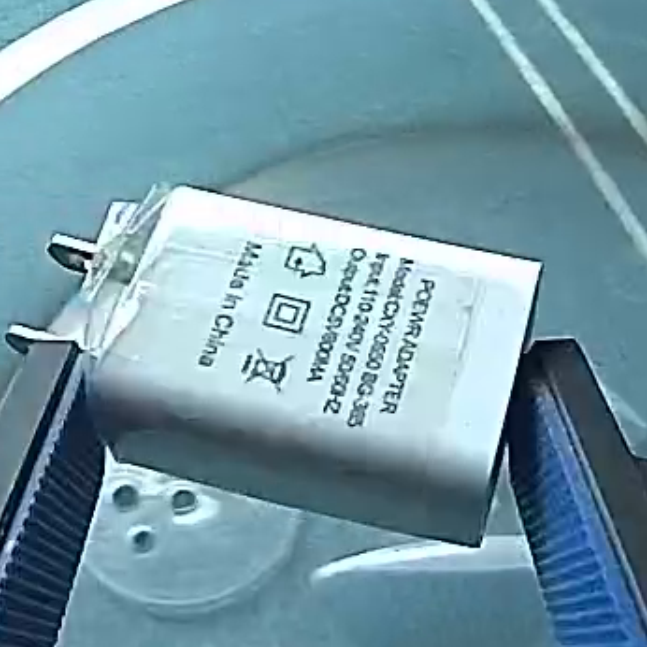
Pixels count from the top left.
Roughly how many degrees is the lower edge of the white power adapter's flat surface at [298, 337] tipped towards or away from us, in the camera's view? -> 25 deg towards.
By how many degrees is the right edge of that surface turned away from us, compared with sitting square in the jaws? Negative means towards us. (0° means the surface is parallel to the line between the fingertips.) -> -6
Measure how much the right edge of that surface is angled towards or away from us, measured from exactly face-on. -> 7 deg towards.
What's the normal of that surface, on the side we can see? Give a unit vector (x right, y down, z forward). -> (-0.09, -0.42, -0.90)
